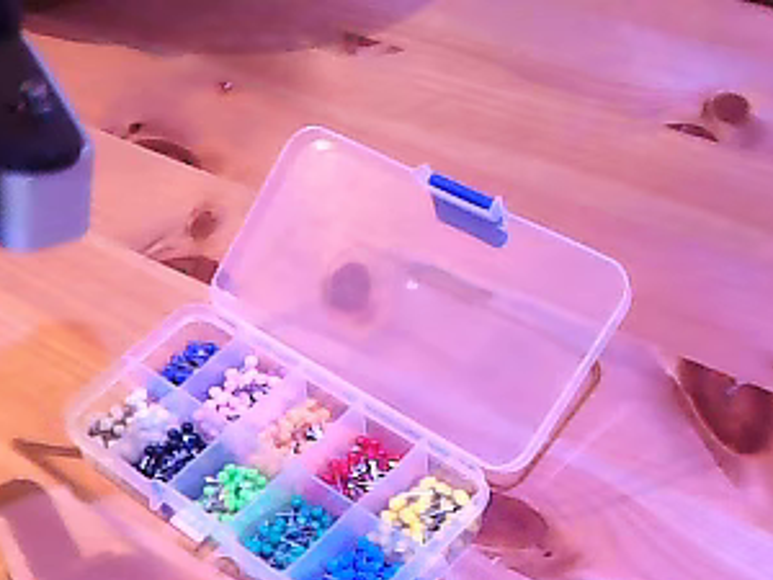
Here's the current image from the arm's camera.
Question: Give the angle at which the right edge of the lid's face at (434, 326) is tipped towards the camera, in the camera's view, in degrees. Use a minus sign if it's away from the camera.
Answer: 3

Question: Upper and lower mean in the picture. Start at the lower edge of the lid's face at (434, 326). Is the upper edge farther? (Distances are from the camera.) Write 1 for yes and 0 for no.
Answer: 1

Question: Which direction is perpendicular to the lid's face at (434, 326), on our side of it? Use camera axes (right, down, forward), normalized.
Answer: x=-0.07, y=-0.73, z=-0.68

